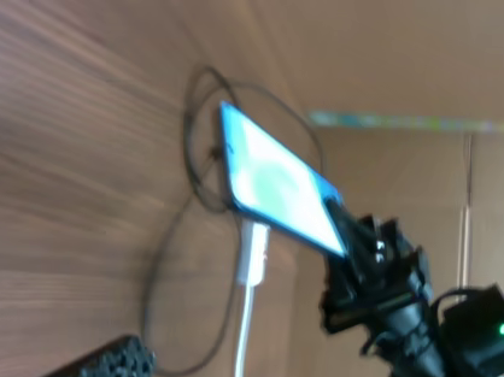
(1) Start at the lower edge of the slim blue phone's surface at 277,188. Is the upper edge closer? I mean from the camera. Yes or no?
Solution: No
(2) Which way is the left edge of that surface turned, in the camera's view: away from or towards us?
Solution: Towards
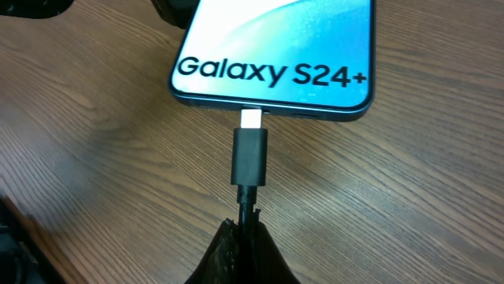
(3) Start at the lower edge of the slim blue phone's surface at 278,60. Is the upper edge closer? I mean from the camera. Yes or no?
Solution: No
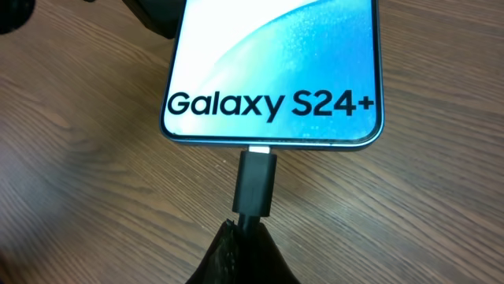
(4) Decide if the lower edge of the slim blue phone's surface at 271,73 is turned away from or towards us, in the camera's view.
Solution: Towards
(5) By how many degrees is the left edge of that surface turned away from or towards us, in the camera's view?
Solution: Away by 7 degrees
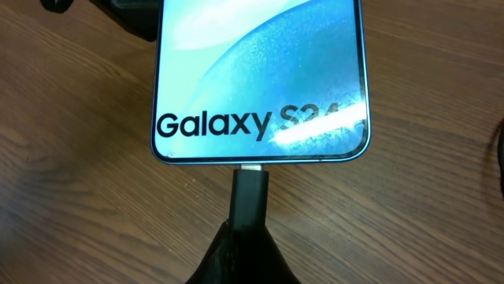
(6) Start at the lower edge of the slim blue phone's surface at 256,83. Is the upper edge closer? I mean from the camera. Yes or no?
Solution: No
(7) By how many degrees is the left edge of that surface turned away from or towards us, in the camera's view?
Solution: Away by 9 degrees
